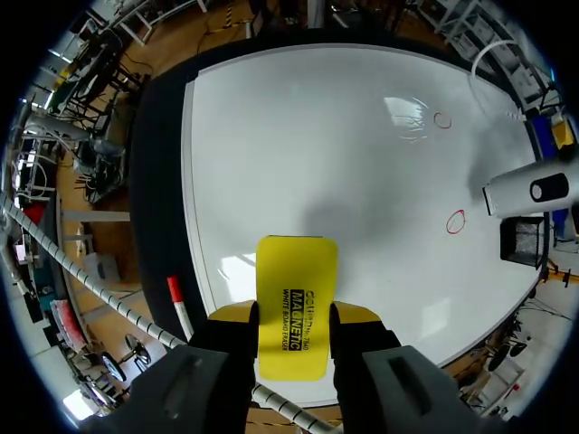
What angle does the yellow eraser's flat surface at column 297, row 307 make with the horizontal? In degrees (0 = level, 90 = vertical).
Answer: 6°.
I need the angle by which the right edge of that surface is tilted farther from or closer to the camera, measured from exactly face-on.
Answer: Farther by 2°.
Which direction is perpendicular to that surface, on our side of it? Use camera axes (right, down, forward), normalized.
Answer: (0.00, -0.07, -1.00)
